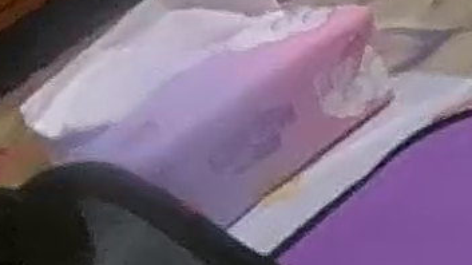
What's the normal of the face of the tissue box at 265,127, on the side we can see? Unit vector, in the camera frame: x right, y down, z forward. x=0.58, y=0.11, z=-0.81
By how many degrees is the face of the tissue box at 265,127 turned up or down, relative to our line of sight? Down by 8 degrees
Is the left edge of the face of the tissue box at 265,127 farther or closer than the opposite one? Closer
